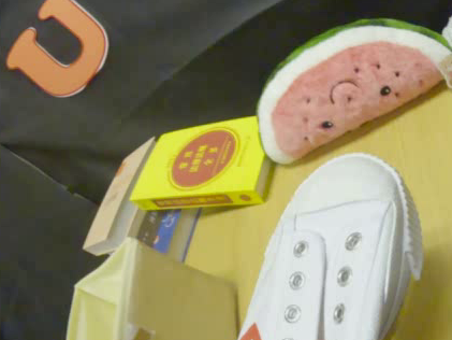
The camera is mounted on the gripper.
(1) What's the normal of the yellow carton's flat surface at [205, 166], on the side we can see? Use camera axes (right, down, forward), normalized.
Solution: x=-0.50, y=-0.55, z=-0.67
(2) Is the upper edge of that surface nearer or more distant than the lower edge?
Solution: More distant
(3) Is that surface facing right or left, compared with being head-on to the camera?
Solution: Left
